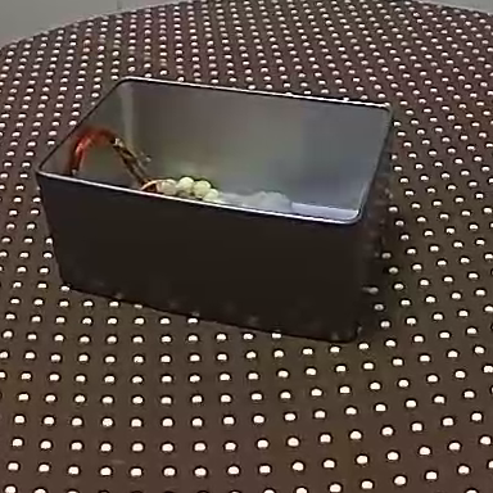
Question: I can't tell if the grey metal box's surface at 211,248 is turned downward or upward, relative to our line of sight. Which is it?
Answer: Downward.

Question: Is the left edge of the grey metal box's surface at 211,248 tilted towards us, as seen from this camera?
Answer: Nope.

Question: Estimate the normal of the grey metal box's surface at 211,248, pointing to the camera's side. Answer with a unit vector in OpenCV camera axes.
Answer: [-0.29, 0.62, -0.73]

